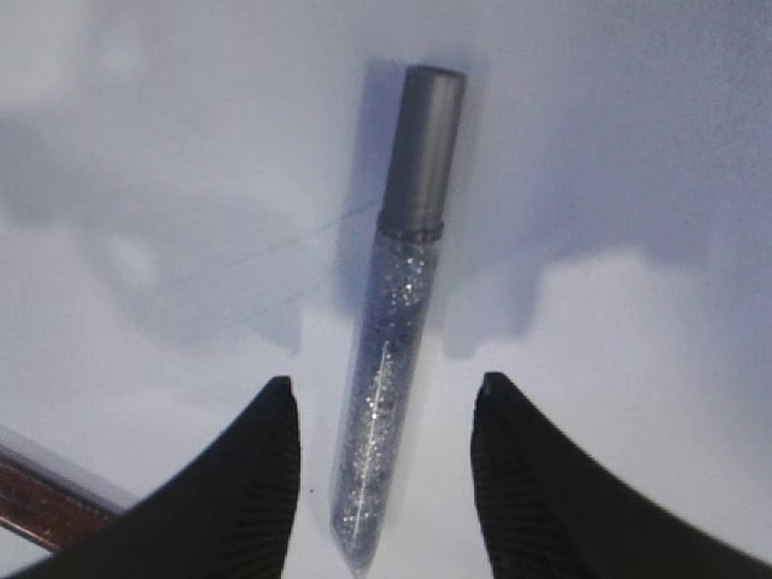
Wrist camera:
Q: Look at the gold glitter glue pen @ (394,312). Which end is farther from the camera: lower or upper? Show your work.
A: Ends: lower (346,575); upper (438,68)
Axis, upper to lower (right, down, forward): (-0.15, 0.88, 0.45)
Result: Lower.
